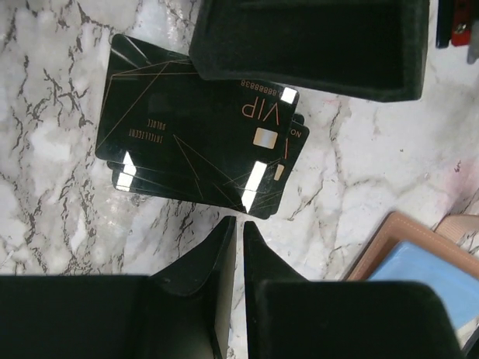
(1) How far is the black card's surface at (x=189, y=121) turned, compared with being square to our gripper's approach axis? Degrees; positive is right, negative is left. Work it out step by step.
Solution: Normal (right, down, forward): x=0.18, y=0.28, z=-0.94
Fingers: x=0.02, y=-0.75, z=0.67
Result: 15
